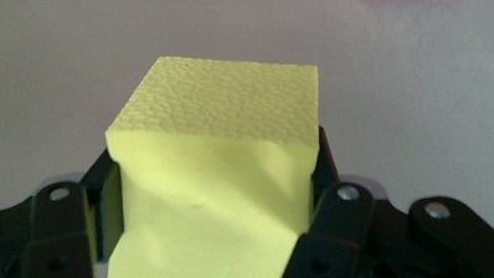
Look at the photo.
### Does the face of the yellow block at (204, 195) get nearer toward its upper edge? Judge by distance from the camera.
yep

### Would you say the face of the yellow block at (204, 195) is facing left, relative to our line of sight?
yep

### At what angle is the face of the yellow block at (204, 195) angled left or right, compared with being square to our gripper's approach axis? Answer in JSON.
{"direction": "left", "degrees": 6}

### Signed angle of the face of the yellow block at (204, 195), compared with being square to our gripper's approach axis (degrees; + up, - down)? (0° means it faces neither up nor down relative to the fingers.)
-6

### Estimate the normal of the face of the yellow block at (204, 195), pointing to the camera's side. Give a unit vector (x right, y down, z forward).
x=-0.12, y=0.48, z=-0.87

